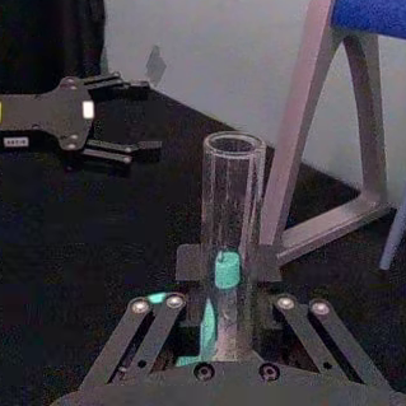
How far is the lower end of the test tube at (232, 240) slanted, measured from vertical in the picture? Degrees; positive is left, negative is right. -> 2
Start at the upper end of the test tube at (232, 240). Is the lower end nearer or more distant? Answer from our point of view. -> more distant
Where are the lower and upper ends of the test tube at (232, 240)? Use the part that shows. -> (228, 360) and (235, 133)
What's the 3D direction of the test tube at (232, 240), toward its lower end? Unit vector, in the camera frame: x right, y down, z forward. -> (-0.01, 0.91, 0.41)
